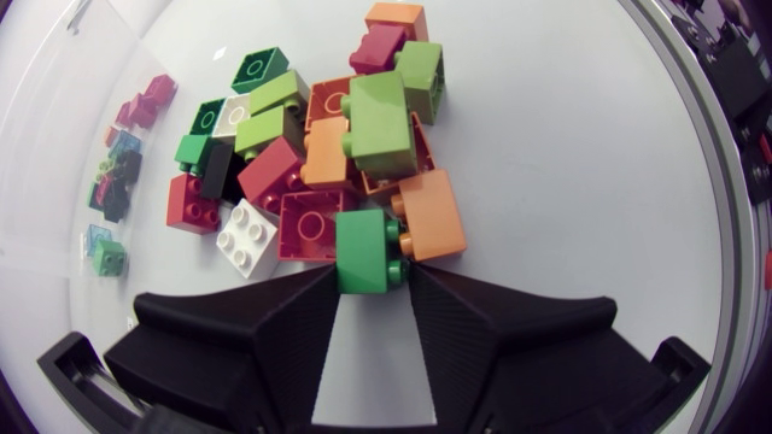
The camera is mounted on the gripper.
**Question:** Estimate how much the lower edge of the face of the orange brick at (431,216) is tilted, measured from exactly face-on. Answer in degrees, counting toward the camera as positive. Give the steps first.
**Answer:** Normal (right, down, forward): x=-0.20, y=-0.24, z=-0.95
Result: 14

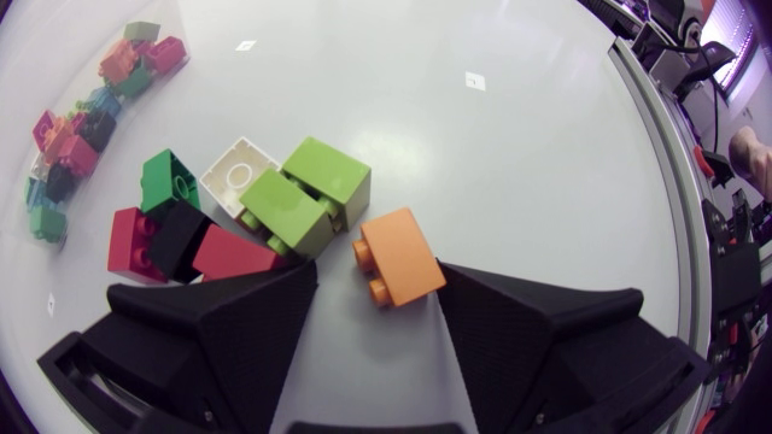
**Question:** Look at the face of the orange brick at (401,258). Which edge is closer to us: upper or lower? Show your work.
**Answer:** Normal (right, down, forward): x=0.07, y=-0.39, z=-0.92
Result: lower

